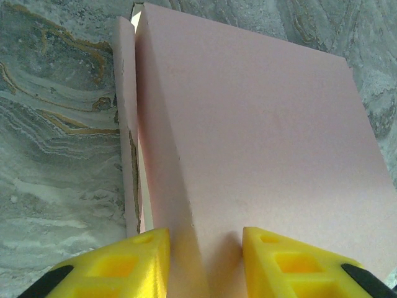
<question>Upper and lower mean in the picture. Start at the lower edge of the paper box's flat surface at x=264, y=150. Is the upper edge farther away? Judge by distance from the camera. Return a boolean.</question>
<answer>true</answer>
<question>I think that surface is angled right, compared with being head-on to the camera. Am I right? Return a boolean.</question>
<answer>true</answer>
